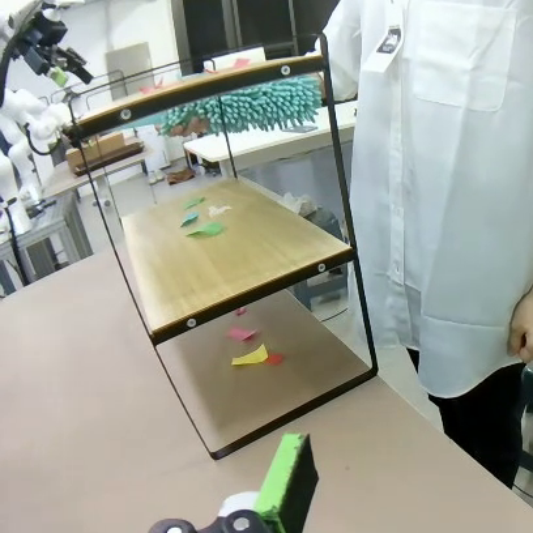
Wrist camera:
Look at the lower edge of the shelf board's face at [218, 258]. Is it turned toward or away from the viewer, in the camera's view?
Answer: toward
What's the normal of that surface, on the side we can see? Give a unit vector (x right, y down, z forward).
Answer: [-0.23, -0.88, -0.42]
